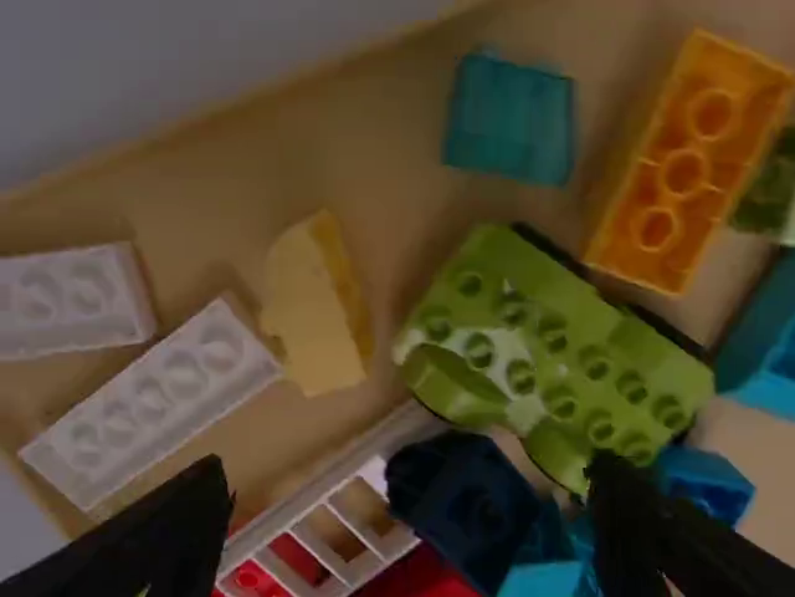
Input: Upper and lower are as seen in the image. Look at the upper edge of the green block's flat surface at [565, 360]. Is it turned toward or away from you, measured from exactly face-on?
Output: toward
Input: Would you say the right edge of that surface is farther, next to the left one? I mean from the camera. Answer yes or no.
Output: yes
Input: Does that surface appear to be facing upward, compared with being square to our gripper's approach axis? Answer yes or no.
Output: yes
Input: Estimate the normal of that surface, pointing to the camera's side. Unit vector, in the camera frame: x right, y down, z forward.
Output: (0.08, 0.25, -0.96)
